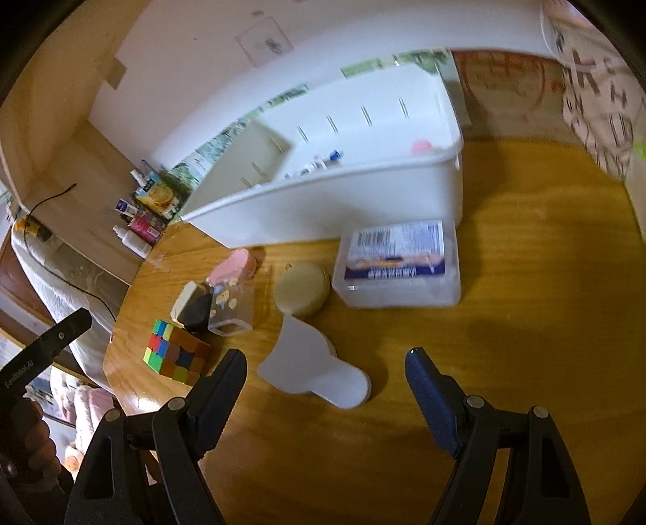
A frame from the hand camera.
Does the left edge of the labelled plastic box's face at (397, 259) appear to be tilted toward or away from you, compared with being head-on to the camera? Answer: Away.
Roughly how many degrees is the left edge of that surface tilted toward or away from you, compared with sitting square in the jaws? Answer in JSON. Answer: {"direction": "away", "degrees": 27}
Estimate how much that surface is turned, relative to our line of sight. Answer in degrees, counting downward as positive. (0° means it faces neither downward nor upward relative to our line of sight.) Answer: -33
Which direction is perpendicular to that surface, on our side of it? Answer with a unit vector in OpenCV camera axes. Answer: (-0.47, -0.52, -0.71)
